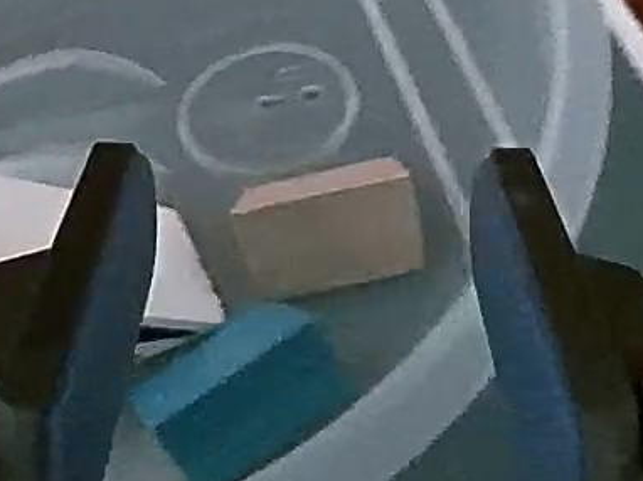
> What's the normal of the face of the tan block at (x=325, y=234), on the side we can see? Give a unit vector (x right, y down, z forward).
(0.09, 0.56, -0.82)
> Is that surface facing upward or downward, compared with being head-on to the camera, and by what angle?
34° downward.
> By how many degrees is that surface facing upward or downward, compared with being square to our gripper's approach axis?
1° downward.
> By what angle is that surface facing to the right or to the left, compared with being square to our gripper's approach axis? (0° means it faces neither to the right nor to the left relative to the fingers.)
4° to the right.
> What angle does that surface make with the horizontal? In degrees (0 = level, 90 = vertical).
70°.
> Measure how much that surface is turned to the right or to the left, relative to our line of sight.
6° to the right.
